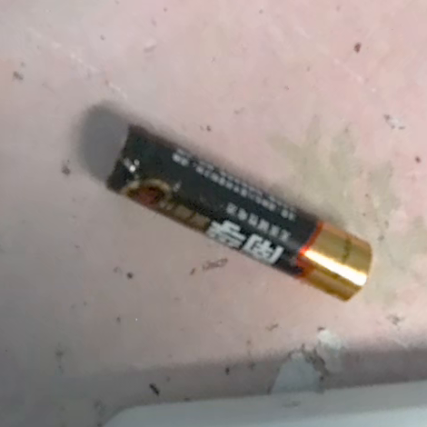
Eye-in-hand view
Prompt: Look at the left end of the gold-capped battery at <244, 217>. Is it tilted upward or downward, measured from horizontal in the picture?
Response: Up

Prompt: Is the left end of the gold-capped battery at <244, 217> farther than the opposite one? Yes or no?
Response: No

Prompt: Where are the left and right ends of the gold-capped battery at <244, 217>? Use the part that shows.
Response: <118, 155> and <367, 278>

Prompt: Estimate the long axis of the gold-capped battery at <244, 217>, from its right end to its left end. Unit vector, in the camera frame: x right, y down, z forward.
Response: (-0.89, -0.41, -0.19)

